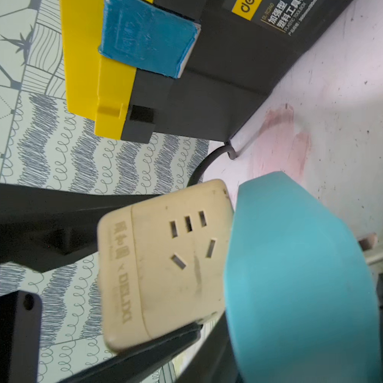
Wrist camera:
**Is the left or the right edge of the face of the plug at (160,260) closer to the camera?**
The right edge.

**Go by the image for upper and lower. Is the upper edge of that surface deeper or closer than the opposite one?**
Deeper.

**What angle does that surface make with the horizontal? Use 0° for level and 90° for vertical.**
64°.

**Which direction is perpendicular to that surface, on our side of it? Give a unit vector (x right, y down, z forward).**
(-0.20, -0.42, -0.89)

